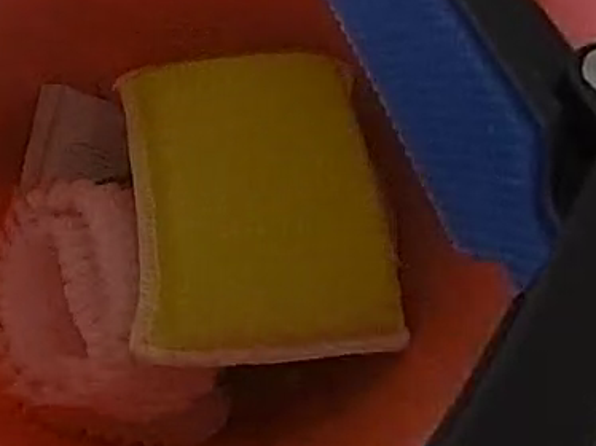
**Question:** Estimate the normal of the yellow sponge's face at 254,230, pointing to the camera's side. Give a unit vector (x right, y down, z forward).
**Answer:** (0.32, -0.36, -0.87)

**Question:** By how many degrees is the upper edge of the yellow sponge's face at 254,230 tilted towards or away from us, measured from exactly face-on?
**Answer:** 22 degrees away

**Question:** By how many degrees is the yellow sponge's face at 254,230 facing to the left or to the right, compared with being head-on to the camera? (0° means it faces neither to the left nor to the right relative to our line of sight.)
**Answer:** 18 degrees right

